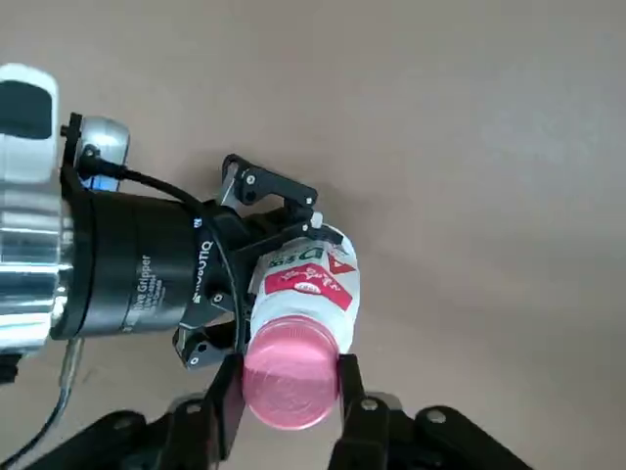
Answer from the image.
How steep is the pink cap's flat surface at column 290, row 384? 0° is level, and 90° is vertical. 14°
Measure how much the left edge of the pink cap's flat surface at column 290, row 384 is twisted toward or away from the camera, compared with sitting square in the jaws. toward by 1°
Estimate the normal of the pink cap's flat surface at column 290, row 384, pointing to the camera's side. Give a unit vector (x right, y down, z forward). x=0.01, y=-0.05, z=-1.00
